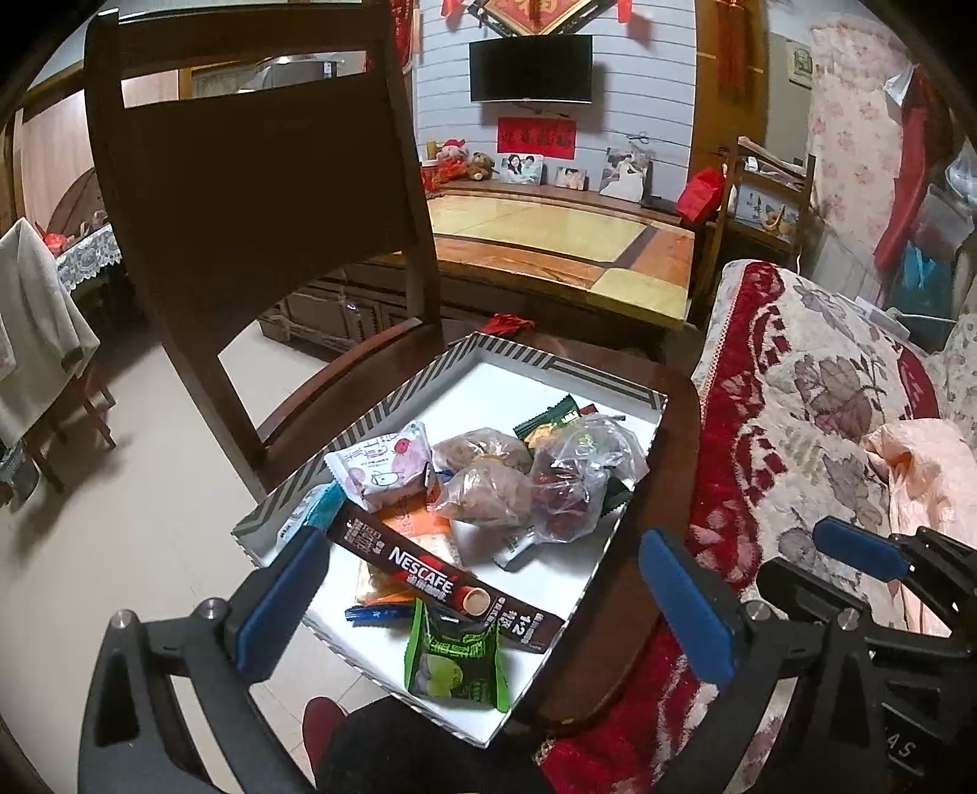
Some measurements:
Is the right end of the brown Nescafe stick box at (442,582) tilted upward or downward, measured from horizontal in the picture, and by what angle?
Down by 29 degrees.

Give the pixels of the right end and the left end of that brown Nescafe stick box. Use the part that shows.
(556,638) and (334,516)

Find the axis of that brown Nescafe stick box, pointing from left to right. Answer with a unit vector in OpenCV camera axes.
x=0.85, y=0.53, z=0.00

